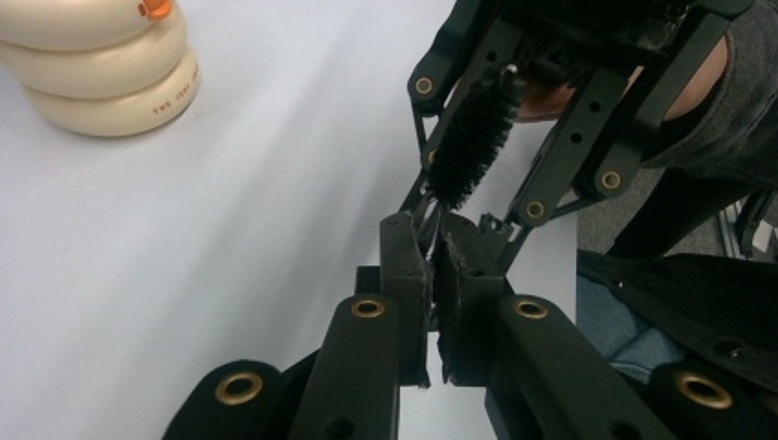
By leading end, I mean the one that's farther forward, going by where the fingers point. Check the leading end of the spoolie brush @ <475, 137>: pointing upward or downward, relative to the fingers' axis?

Down

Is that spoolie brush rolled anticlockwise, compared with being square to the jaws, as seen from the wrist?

Nope

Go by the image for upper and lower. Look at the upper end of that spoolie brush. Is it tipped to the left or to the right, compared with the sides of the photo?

Right

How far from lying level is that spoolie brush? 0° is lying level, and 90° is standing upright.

72°

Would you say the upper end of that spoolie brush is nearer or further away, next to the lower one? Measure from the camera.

Nearer

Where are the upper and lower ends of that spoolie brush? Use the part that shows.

<513, 66> and <439, 201>

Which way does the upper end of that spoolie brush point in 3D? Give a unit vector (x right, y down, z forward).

x=0.31, y=-0.69, z=-0.66

